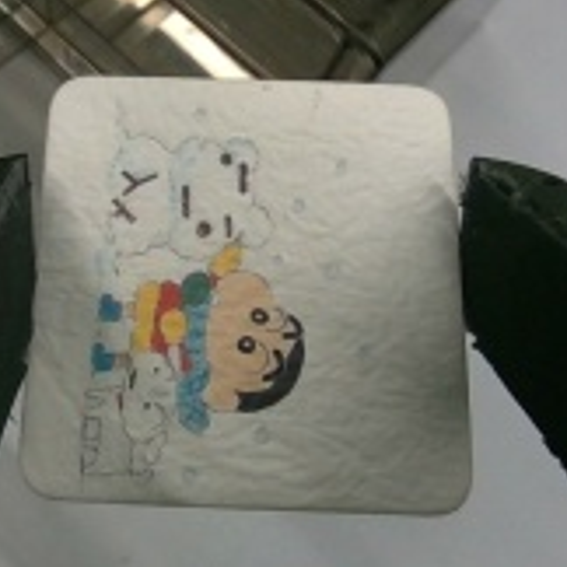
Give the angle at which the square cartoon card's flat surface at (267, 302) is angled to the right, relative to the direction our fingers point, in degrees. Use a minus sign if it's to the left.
-3
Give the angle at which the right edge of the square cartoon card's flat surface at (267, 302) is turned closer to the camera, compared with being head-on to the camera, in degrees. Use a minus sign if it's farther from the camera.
-4
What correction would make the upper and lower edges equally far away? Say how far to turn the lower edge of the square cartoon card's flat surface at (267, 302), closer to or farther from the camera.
turn it 6 degrees farther from the camera
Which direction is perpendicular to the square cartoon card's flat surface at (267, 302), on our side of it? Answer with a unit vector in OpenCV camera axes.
(0.09, -0.12, -0.99)
